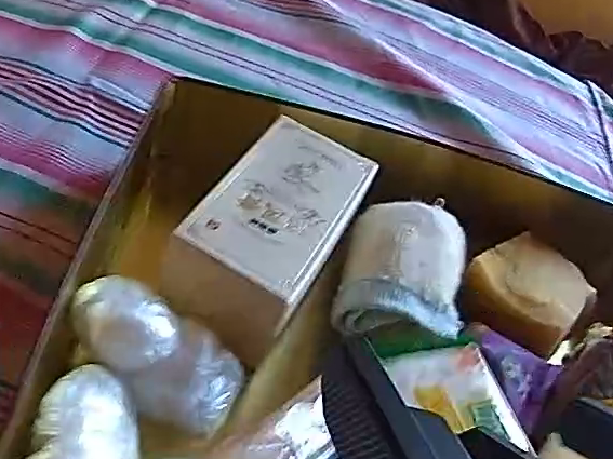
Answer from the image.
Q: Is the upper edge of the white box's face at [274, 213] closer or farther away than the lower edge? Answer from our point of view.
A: farther away
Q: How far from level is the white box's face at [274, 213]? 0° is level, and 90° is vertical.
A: 1 degree
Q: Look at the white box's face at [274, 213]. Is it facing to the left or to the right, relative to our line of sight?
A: right
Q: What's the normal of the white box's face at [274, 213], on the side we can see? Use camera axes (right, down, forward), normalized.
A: [0.30, -0.64, -0.71]
